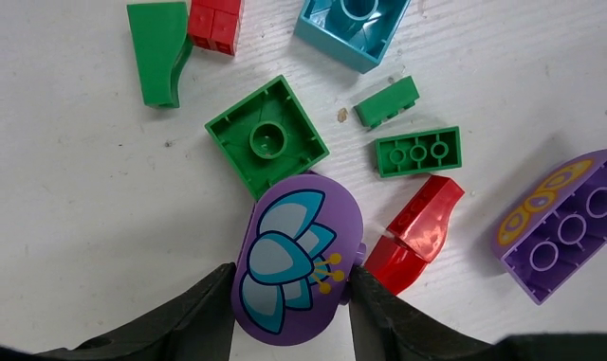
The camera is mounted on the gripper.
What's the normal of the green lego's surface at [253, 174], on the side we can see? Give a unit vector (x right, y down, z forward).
[0.14, 0.01, -0.99]
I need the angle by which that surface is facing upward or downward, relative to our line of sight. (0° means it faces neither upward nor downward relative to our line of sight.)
0°.
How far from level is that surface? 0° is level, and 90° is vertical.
5°.
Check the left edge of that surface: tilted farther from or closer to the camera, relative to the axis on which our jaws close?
Closer.
